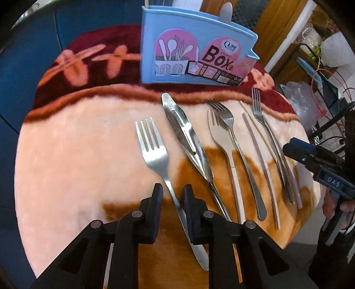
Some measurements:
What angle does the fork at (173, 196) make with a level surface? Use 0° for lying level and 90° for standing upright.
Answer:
0 degrees
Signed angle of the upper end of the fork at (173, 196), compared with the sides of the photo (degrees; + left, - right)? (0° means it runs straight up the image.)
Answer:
23
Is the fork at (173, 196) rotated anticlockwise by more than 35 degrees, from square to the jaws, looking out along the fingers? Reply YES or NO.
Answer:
NO
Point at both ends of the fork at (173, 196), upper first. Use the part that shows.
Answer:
(142, 119) and (207, 270)
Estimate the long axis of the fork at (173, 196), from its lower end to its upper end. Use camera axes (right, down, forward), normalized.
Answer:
x=-0.40, y=-0.86, z=0.31
